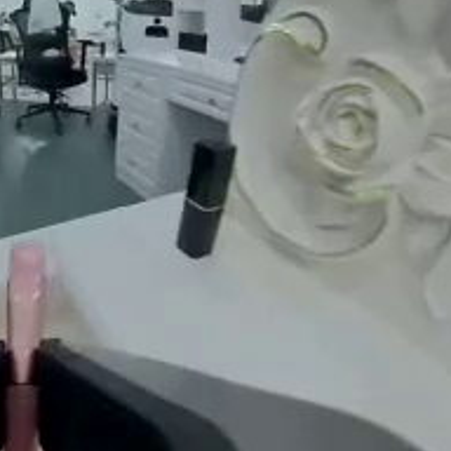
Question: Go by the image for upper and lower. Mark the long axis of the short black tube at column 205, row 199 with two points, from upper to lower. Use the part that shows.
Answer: column 218, row 142 and column 190, row 256

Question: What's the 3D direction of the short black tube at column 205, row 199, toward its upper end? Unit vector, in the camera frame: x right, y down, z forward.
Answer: [0.25, -0.83, -0.49]

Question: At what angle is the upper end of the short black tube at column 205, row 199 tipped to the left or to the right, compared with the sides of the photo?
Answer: right by 14 degrees

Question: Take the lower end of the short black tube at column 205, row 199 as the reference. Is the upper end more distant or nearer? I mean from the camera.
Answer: nearer

